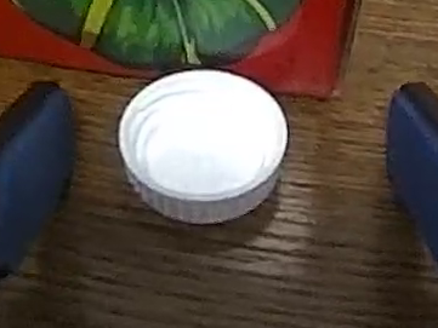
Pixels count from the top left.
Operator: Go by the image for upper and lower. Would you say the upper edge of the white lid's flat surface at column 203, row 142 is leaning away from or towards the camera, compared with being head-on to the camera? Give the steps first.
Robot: Normal (right, down, forward): (-0.04, -0.53, -0.85)
Result: away from the camera
